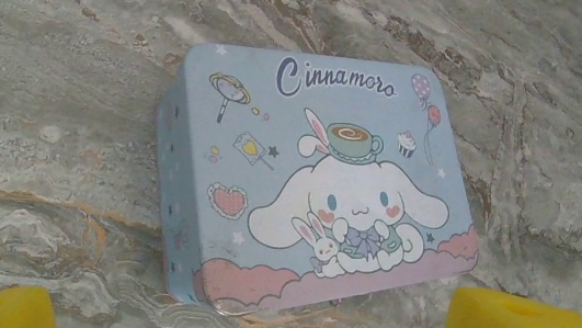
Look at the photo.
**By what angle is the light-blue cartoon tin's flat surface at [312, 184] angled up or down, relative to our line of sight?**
12 degrees up.

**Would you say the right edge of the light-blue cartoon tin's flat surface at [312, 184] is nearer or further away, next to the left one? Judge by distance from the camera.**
Further away.

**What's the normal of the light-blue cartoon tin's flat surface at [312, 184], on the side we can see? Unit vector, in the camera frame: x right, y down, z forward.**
[0.52, -0.21, -0.83]

